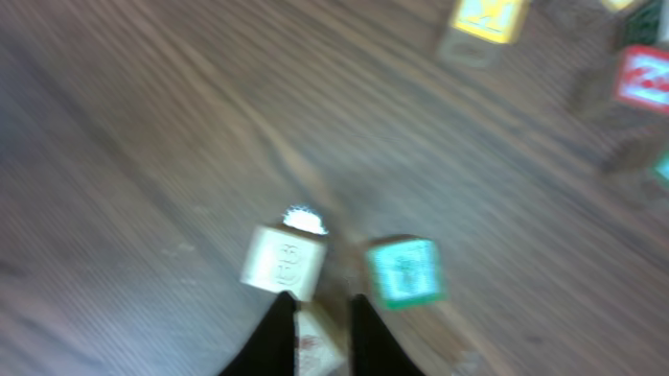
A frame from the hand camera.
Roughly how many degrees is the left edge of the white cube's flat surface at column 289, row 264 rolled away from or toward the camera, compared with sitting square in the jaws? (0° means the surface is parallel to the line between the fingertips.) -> away by 3 degrees
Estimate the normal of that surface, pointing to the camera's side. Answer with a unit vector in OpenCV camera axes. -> (-0.06, -0.09, -0.99)
